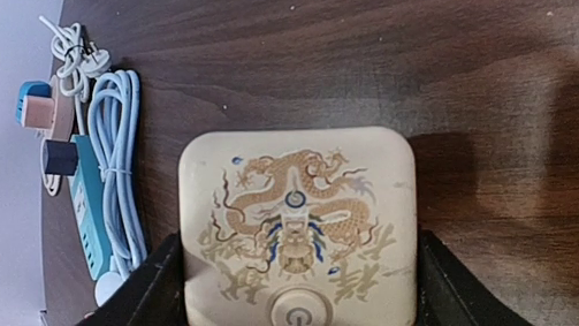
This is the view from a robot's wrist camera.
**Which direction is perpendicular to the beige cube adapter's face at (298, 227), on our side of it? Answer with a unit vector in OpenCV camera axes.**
[-0.04, -0.02, -1.00]

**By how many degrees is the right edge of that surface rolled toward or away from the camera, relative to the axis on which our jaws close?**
toward by 1 degree

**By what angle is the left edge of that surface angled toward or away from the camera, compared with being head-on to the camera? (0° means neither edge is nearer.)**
away by 1 degree

